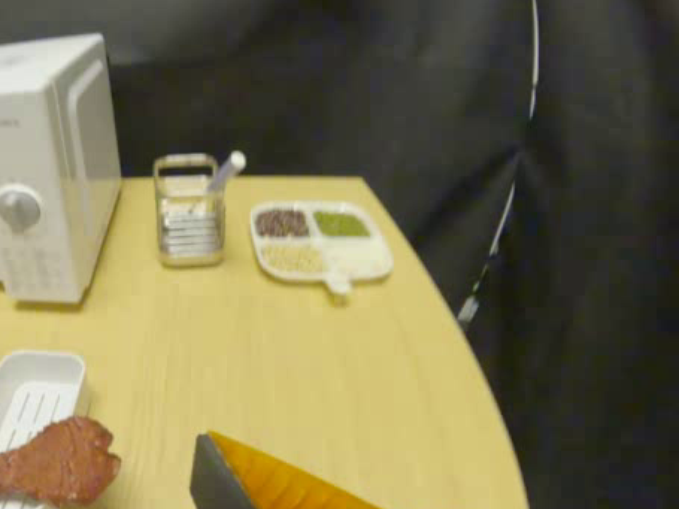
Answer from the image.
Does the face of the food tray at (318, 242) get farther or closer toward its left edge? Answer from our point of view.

closer

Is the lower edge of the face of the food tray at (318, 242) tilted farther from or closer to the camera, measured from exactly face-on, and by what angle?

57° closer to the camera

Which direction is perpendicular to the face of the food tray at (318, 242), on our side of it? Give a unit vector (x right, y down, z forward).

[0.16, -0.82, -0.56]

